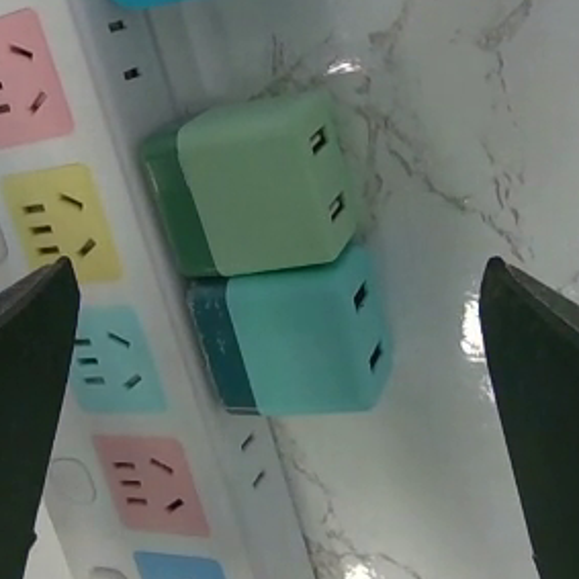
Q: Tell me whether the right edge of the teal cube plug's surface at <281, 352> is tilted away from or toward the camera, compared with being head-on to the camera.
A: toward
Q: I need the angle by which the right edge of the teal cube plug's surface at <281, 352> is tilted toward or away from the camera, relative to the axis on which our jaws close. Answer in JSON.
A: {"direction": "toward", "degrees": 20}
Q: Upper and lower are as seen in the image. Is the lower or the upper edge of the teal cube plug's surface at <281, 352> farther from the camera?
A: the lower edge
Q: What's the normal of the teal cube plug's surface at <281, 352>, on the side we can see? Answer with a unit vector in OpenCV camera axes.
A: [-0.34, 0.43, -0.84]
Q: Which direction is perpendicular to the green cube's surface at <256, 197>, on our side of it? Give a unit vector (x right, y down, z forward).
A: [-0.28, 0.46, -0.84]
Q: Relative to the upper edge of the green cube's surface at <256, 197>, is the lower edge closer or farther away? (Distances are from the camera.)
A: farther away
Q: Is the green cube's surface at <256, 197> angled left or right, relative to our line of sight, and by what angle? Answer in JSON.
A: {"direction": "left", "degrees": 20}
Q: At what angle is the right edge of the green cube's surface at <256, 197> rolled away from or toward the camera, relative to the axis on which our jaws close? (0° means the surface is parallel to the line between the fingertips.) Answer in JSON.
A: {"direction": "toward", "degrees": 17}
